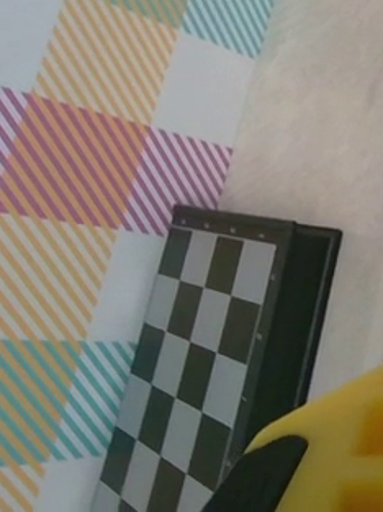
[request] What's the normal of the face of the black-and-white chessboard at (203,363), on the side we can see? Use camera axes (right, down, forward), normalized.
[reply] [-0.87, -0.16, -0.46]
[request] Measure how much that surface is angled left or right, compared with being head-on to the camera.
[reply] 60° left
